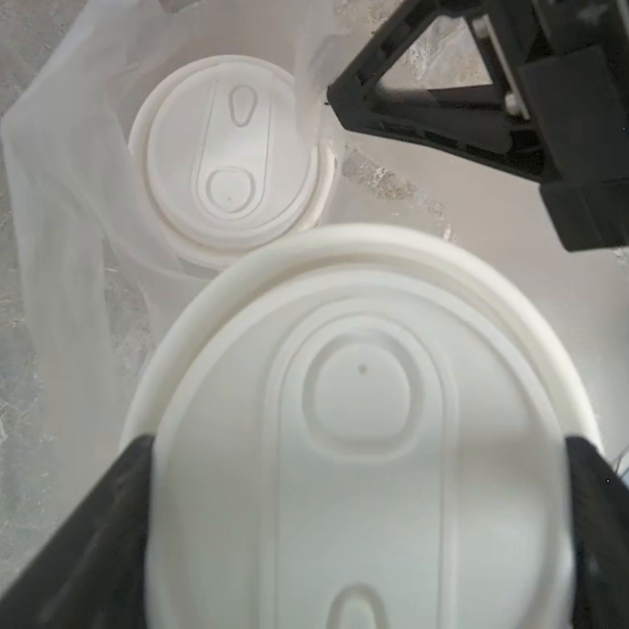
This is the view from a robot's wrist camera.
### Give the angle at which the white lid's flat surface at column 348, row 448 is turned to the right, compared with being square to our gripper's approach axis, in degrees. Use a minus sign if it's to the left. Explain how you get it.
Normal (right, down, forward): (-0.06, 0.01, -1.00)
Fingers: (0.09, -0.68, 0.73)
Result: 3

